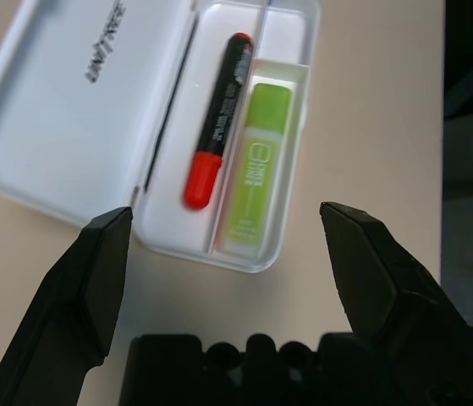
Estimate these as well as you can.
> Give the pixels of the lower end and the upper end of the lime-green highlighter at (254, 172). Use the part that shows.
(235, 254) and (274, 85)
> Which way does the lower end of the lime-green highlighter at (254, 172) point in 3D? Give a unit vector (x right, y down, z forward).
x=-0.22, y=0.93, z=-0.28
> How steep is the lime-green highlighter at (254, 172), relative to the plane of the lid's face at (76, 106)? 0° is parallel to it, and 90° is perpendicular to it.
2 deg.
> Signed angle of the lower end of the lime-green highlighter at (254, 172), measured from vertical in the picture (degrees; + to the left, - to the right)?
13
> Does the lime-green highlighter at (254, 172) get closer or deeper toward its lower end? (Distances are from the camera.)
Closer.
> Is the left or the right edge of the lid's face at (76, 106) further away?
The right edge.
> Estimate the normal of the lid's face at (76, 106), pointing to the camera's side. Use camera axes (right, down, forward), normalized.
x=0.89, y=0.04, z=-0.44
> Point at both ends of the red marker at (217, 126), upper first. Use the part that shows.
(243, 33) and (193, 209)
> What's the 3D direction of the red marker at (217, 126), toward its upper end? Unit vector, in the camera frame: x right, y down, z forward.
x=0.23, y=-0.93, z=0.30
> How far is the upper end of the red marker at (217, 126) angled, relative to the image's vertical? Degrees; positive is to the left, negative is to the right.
-16
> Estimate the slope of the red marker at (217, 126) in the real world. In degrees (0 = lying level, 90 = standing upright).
2 deg.
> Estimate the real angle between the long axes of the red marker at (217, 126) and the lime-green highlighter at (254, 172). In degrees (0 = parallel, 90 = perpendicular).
1 deg.
